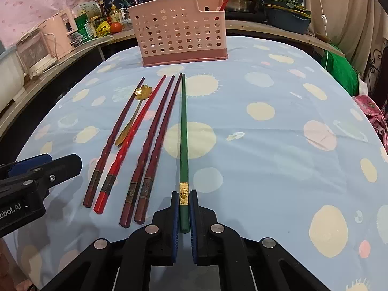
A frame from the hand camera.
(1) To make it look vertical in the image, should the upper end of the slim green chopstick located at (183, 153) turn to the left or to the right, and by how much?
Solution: 0°
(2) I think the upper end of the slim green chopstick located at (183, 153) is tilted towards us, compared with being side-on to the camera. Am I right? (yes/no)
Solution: no
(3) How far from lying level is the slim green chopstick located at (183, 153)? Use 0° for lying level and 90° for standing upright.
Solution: 2°
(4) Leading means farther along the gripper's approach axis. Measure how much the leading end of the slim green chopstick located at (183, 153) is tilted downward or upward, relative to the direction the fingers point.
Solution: 36° up
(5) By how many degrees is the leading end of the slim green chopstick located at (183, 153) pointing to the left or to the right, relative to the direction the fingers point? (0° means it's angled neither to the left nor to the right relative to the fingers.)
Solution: 1° left
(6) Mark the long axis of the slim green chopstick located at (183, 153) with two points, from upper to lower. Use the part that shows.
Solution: (183, 73) and (184, 233)
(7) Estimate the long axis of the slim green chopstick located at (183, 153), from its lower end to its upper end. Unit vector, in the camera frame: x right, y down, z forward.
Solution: (-0.04, -0.73, 0.68)
